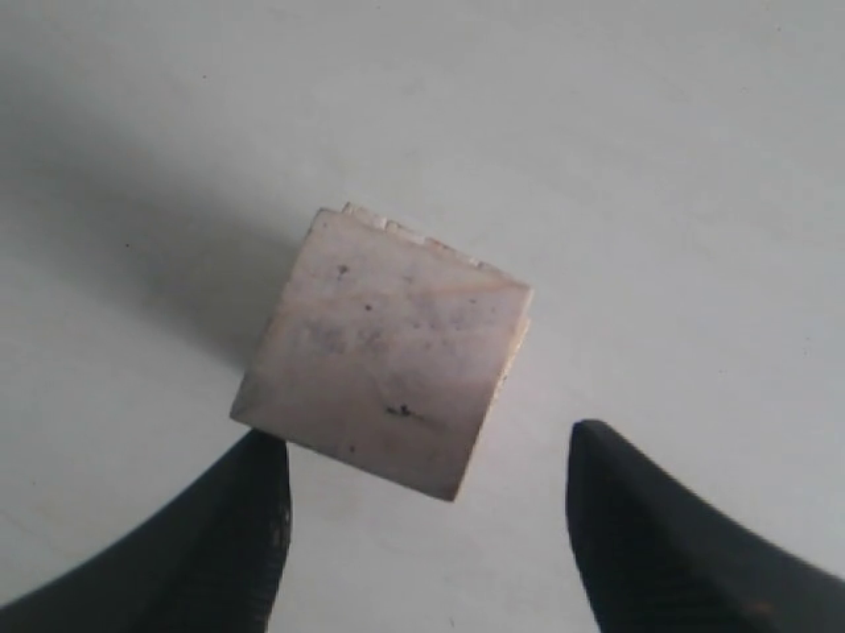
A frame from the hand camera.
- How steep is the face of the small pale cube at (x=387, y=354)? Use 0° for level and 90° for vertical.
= 1°
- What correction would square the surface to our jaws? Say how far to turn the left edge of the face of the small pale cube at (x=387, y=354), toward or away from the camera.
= turn it away from the camera by 1°
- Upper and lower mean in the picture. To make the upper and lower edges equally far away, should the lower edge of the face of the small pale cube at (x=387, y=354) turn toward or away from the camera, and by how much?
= turn it away from the camera by 2°
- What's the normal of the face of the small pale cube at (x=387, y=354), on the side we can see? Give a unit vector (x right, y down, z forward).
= (0.04, -0.09, -1.00)
